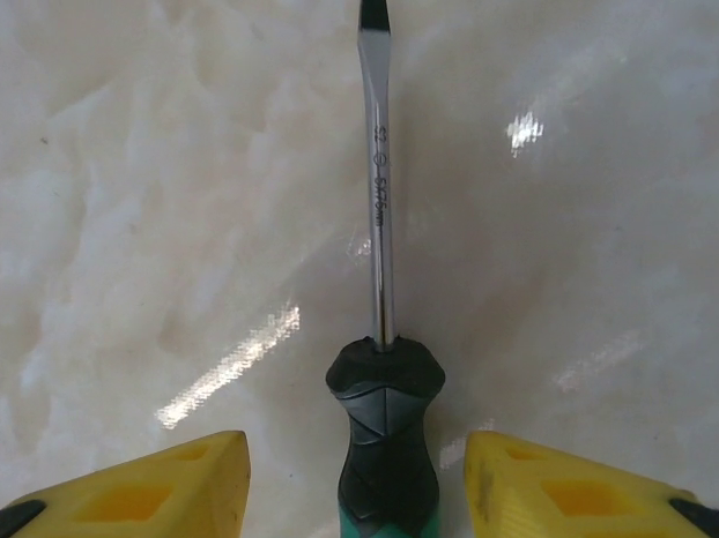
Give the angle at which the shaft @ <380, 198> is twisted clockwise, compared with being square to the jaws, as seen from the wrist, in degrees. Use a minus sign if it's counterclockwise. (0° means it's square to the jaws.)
-2
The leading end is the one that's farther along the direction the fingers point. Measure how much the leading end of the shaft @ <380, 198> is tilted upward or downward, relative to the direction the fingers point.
Up by 72 deg.
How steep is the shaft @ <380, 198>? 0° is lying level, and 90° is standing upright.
4 deg.
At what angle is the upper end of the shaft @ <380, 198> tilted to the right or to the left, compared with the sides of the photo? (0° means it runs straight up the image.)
Left by 2 deg.
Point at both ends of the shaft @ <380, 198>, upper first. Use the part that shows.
<374, 27> and <384, 350>
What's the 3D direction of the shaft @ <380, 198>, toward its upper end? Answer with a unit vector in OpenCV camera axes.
x=-0.04, y=-0.99, z=-0.11
